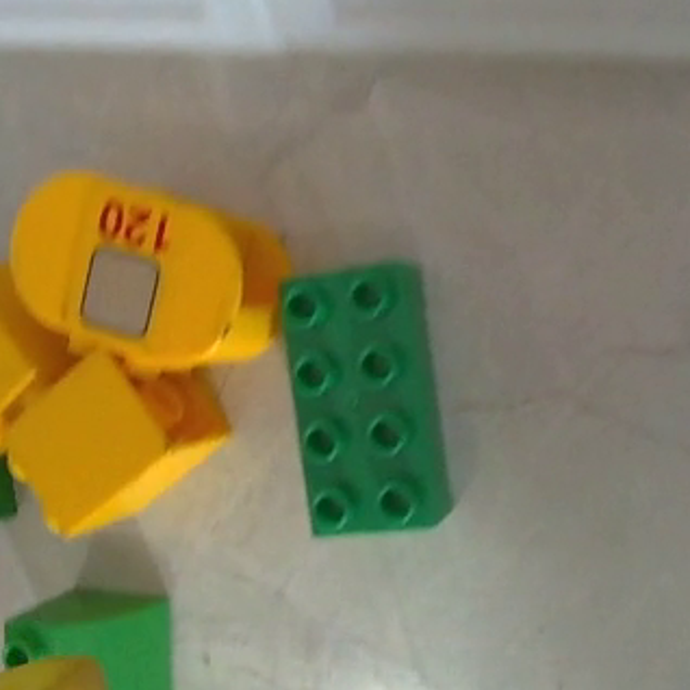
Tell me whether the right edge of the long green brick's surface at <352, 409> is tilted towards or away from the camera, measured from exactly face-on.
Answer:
Towards
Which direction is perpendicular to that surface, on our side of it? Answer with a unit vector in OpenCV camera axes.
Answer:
(-0.26, 0.04, -0.96)
